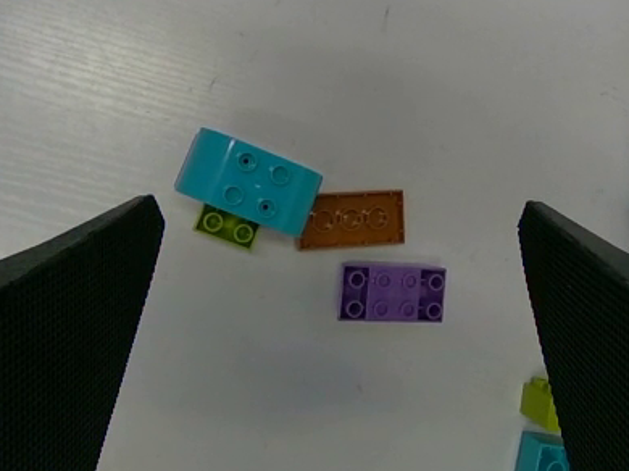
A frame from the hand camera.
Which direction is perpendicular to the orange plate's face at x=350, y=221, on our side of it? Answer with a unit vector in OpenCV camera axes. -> (0.19, 0.07, -0.98)
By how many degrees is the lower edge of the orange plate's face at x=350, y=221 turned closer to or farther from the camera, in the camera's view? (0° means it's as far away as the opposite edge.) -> farther from the camera by 3 deg
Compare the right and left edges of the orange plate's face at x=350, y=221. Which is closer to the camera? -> the left edge
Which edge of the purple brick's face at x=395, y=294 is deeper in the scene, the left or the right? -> the right edge
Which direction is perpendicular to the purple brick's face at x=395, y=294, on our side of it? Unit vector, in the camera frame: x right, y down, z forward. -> (0.22, 0.05, -0.97)
